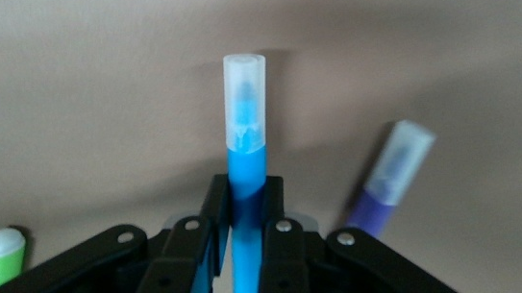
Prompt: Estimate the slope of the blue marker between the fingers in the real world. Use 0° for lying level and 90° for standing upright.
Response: 7 deg.

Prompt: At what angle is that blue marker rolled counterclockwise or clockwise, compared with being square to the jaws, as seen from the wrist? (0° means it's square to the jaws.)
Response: Clockwise by 2 deg.

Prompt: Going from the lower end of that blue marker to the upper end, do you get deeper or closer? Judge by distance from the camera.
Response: Closer.

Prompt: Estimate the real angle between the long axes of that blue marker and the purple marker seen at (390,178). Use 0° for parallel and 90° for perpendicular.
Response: 23 deg.

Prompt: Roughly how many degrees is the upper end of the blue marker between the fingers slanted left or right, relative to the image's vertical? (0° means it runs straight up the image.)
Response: 0 deg.

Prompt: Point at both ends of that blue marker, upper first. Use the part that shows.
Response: (247,55) and (245,292)

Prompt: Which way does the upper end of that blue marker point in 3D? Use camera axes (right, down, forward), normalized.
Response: [0.01, -0.95, -0.32]

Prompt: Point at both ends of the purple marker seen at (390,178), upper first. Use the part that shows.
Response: (417,124) and (361,235)

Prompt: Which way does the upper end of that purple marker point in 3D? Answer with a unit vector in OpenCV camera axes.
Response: [0.39, -0.86, -0.34]

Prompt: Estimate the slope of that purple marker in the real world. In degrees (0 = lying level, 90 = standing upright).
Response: 5 deg.

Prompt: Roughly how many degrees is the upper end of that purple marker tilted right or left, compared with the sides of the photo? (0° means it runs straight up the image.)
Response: Right by 27 deg.

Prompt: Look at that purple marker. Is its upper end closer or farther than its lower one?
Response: Closer.

